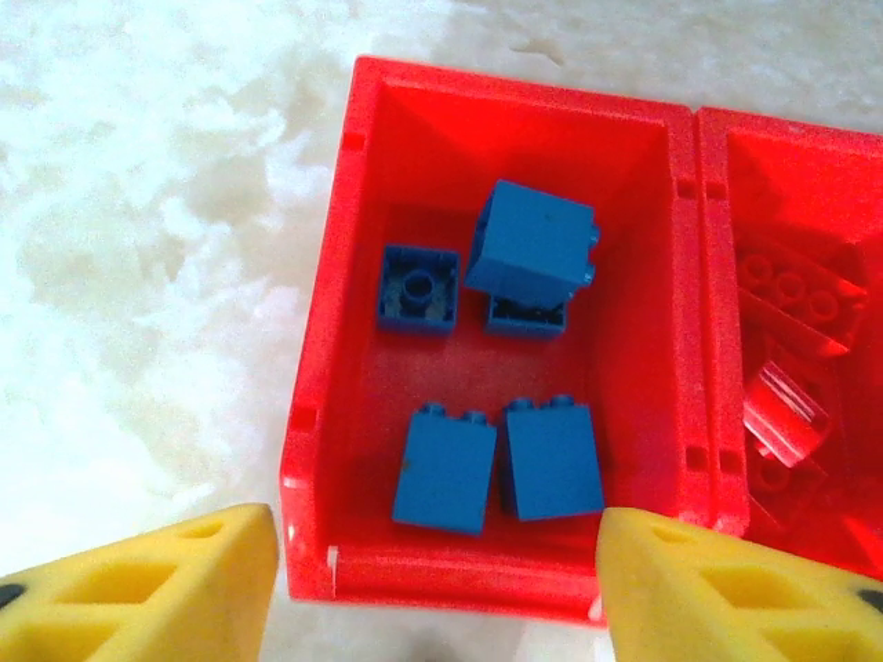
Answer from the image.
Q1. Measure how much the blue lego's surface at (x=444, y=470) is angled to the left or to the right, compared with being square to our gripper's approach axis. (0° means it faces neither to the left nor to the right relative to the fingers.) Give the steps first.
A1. Normal (right, down, forward): x=0.10, y=-0.27, z=-0.96
Fingers: x=-0.01, y=-0.43, z=0.90
Result: right by 6°

